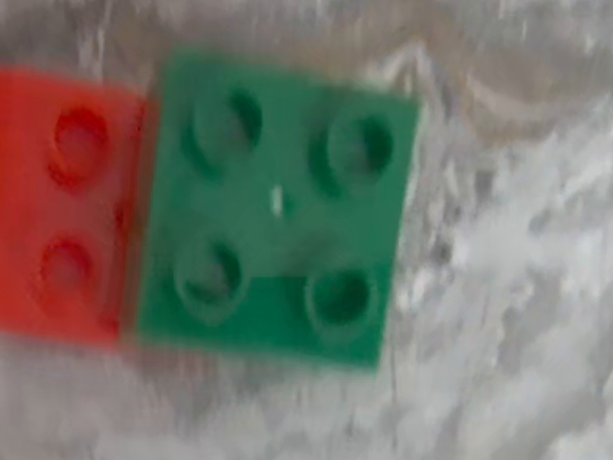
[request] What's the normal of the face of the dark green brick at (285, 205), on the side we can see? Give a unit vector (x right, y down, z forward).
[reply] x=0.24, y=-0.14, z=-0.96
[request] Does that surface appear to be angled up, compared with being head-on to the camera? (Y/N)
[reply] Y
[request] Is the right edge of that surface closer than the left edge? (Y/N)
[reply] N
